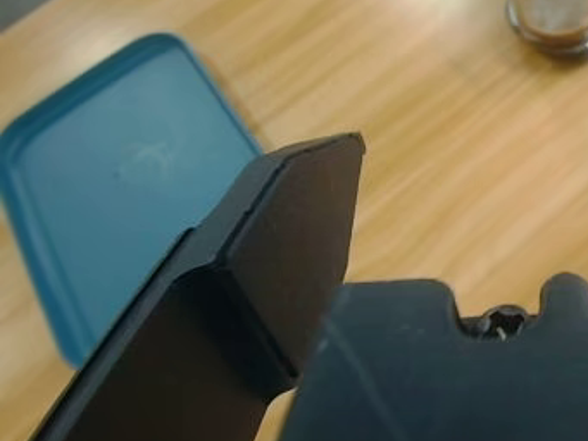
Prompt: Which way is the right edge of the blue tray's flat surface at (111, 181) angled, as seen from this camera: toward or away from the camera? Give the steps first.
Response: Normal (right, down, forward): x=-0.49, y=-0.32, z=-0.81
Result: toward the camera

